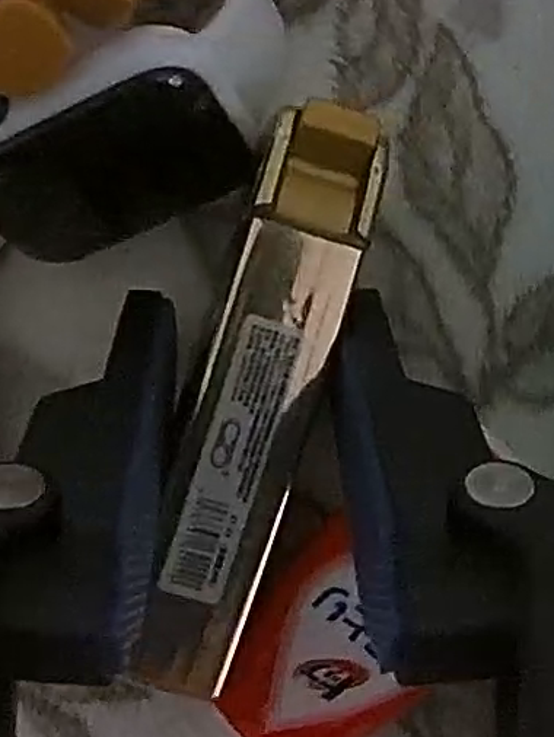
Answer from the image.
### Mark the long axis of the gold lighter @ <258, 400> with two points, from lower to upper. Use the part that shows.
<170, 689> and <340, 104>

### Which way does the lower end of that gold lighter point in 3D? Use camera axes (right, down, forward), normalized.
[-0.27, 0.96, -0.04]

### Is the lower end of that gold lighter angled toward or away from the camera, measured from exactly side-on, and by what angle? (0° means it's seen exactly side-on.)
0 degrees

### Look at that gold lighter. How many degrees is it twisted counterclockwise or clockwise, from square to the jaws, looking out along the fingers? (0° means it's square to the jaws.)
19 degrees clockwise

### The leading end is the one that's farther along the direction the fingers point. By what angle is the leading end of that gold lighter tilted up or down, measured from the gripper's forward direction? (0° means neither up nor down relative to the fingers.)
55 degrees up

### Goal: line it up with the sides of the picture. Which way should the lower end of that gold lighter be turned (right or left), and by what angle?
Turn it 16 degrees right

